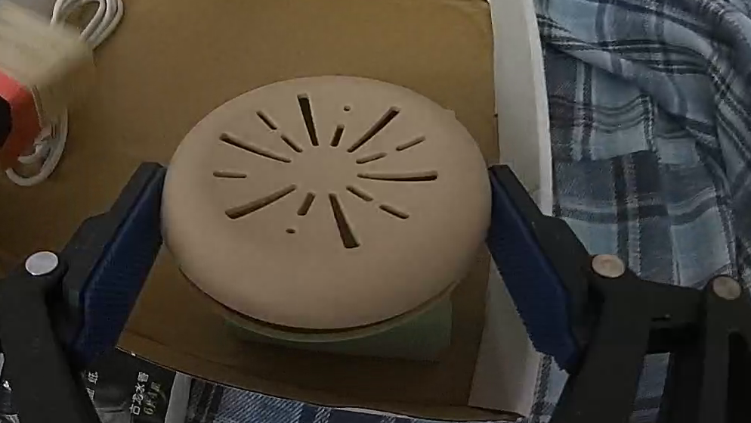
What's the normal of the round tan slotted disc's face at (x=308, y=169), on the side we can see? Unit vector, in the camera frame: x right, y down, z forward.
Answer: [0.04, -0.62, -0.78]
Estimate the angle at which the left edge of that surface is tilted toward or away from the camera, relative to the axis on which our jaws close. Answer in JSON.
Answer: {"direction": "away", "degrees": 2}
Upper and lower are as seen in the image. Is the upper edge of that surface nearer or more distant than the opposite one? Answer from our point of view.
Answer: More distant
